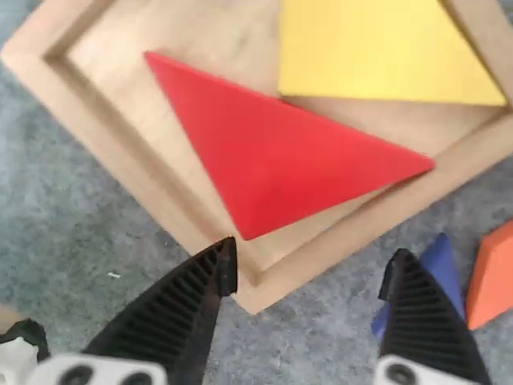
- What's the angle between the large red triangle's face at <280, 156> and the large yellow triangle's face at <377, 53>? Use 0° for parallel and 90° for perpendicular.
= 3 degrees
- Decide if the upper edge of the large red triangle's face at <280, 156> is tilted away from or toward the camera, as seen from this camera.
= toward the camera
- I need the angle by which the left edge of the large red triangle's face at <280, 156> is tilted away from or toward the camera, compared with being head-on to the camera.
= 0 degrees
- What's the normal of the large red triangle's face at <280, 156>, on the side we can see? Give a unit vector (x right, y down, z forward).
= (-0.07, 0.36, -0.93)
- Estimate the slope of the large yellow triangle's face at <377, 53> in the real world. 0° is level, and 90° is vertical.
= 2 degrees
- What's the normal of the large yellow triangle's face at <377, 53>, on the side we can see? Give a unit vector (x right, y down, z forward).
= (-0.07, 0.32, -0.95)
